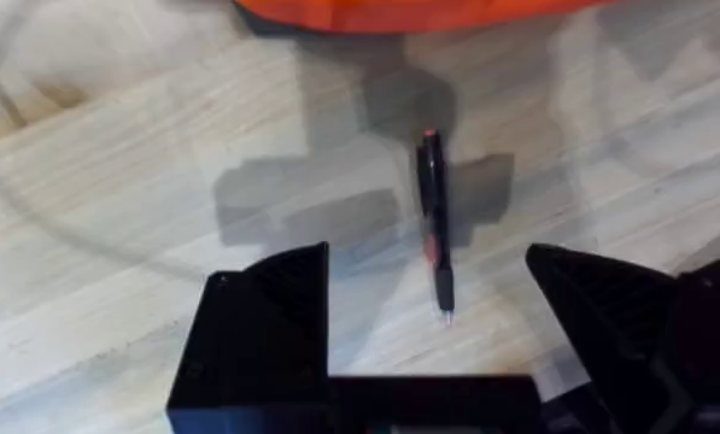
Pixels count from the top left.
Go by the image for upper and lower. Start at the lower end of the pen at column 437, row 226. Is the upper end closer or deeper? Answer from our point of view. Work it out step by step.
Ends: upper column 426, row 130; lower column 448, row 323
Axis, lower to upper (right, down, forward): x=-0.18, y=-0.88, z=-0.43
Result: Closer
